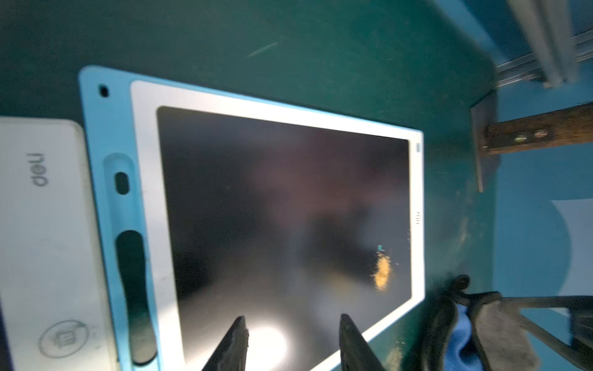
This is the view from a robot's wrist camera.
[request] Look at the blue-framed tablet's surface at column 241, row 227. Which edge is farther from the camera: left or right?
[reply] The right edge
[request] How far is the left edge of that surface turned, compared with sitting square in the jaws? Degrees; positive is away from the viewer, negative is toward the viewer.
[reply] -34
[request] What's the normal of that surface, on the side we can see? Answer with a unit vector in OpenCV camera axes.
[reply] x=0.57, y=-0.01, z=-0.82
